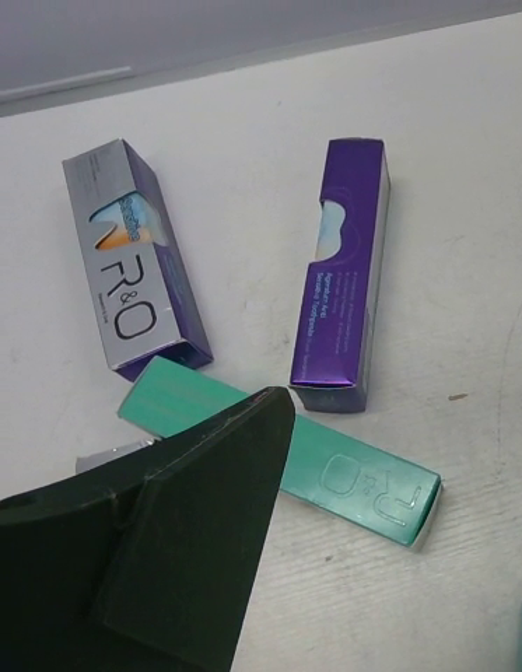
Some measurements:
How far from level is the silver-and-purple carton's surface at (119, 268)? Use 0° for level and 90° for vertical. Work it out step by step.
Normal (right, down, forward): x=-0.33, y=-0.42, z=-0.85
Up: x=-0.32, y=-0.43, z=-0.84
Result: 1°

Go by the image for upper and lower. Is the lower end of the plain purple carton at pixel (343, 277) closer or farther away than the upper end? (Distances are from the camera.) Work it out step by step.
Ends: lower (320, 411); upper (367, 138)
Axis, upper to lower (right, down, forward): x=-0.20, y=0.90, z=-0.39
Result: closer

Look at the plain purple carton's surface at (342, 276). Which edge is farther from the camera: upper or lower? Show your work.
Normal (right, down, forward): x=-0.29, y=-0.43, z=-0.86
Result: the upper edge

